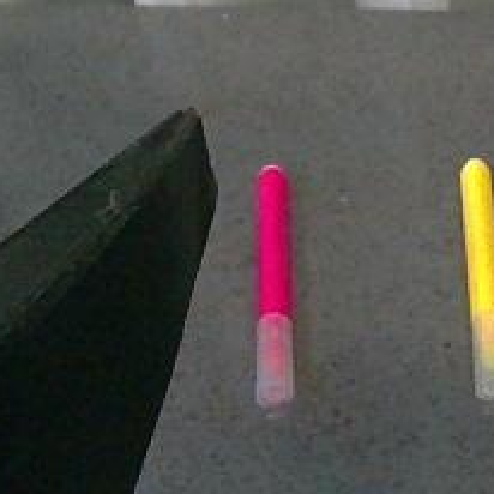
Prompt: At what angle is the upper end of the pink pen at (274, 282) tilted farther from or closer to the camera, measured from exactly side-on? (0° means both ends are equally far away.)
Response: Farther by 40°

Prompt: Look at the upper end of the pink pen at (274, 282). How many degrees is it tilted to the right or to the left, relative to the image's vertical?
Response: Left by 1°

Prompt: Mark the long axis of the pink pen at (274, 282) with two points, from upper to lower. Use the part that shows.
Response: (273, 166) and (275, 406)

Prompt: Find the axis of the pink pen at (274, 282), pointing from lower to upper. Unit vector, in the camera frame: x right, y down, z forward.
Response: x=-0.01, y=-0.76, z=0.65

